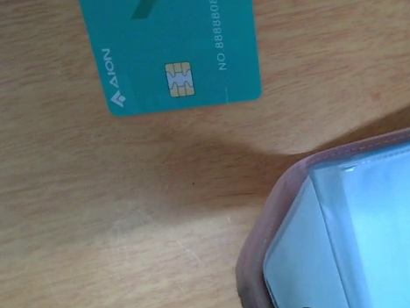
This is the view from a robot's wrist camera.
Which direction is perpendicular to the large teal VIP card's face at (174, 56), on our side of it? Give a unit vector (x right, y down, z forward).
[-0.01, 0.20, -0.98]
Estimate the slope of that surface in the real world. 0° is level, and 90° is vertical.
0°
